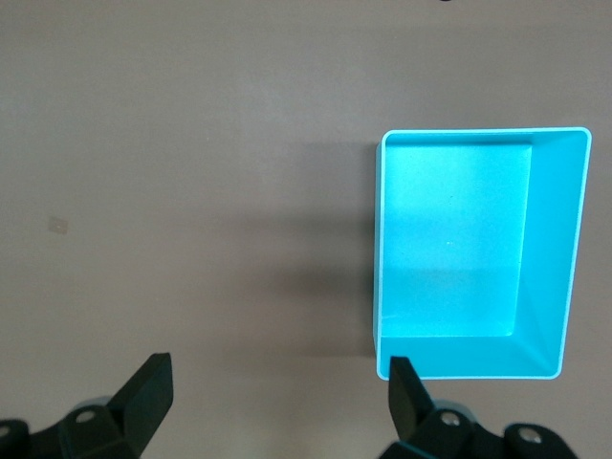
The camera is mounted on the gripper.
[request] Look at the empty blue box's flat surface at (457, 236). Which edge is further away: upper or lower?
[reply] Lower.
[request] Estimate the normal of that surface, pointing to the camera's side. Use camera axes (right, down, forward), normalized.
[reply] [-0.04, 0.20, -0.98]
